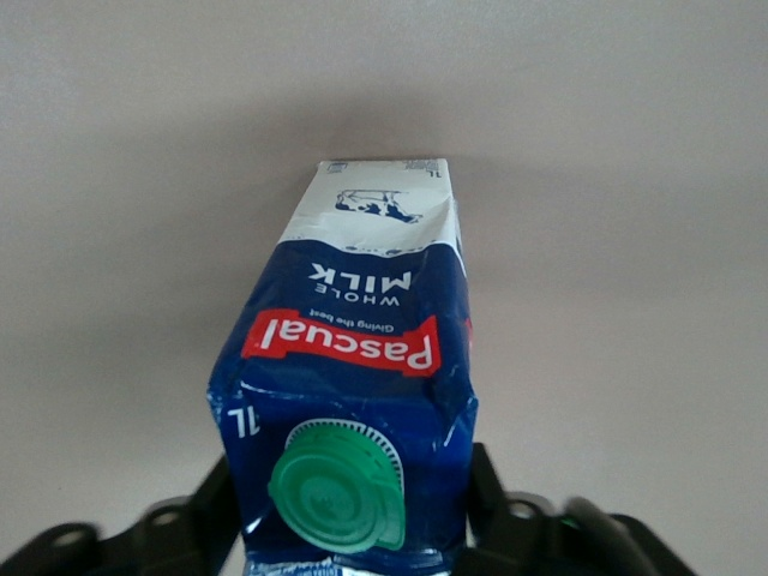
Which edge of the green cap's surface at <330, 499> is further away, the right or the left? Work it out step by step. Normal (right, down, forward): x=-0.18, y=0.30, z=-0.94
Result: Left.
